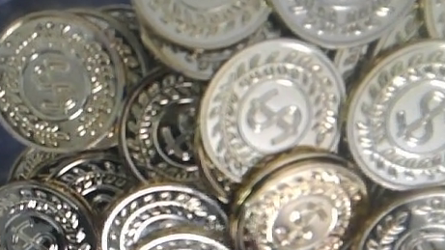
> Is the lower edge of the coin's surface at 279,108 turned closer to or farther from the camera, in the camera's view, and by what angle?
5 degrees farther
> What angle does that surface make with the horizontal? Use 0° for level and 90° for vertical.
11 degrees
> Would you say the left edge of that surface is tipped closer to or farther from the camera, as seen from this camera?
Closer
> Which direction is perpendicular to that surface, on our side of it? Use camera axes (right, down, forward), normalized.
[0.26, 0.11, -0.96]
